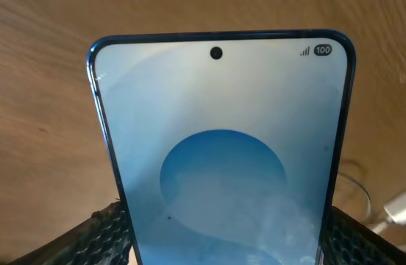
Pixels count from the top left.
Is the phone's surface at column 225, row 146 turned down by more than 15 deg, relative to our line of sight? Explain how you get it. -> Normal (right, down, forward): [-0.15, 0.37, -0.92]
Result: Yes.
